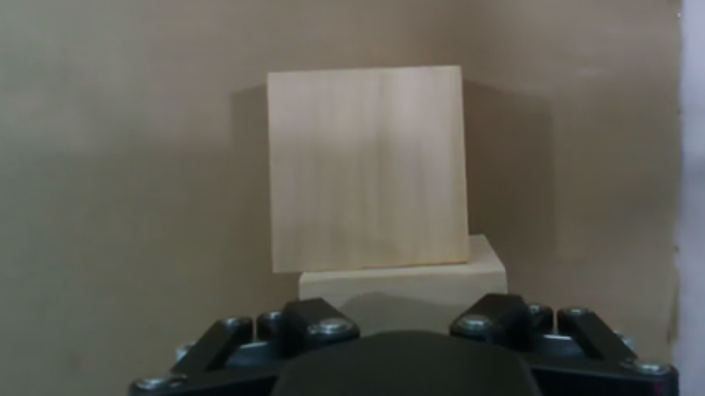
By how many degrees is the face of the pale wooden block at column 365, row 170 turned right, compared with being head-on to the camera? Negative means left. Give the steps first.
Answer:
Normal (right, down, forward): x=-0.07, y=0.03, z=-1.00
Result: -3
